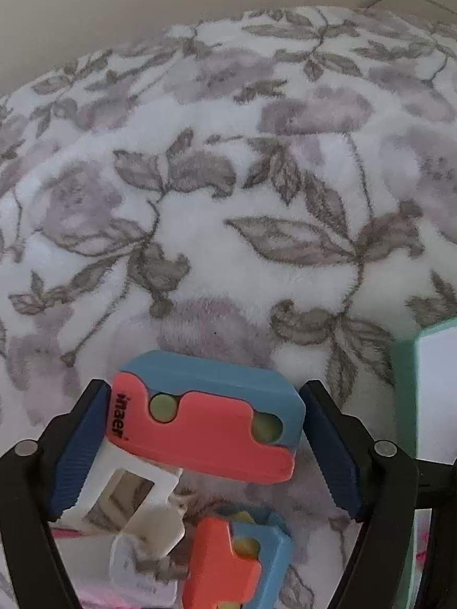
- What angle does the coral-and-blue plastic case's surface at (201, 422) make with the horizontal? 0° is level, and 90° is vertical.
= 7°
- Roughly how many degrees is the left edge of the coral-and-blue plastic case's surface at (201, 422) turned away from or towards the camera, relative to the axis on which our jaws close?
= 8° away
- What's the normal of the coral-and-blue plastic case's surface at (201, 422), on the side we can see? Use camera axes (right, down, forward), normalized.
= (-0.06, -0.29, -0.96)
